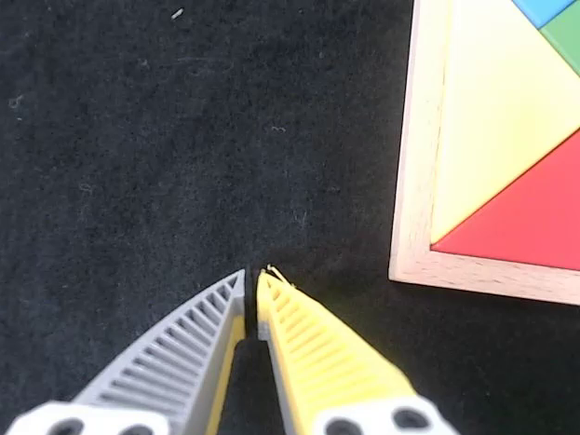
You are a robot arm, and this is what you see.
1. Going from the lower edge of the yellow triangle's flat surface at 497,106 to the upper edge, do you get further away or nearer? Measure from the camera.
further away
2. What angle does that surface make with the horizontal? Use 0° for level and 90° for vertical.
0 deg
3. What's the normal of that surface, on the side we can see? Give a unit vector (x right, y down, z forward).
[0.01, -0.10, -1.00]
